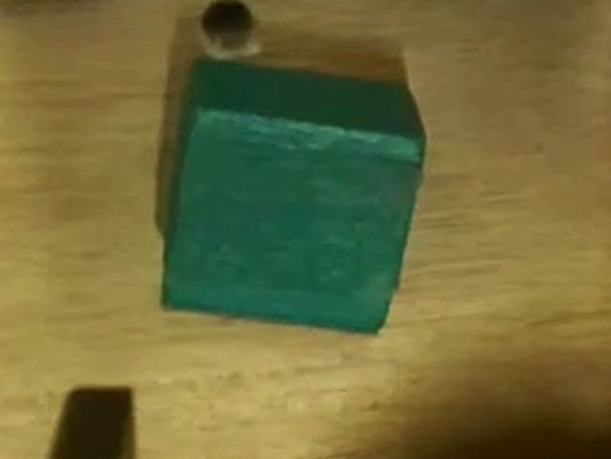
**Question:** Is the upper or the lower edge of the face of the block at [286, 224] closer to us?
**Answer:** upper

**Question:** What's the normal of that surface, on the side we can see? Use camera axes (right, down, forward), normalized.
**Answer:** (0.00, 0.38, -0.92)

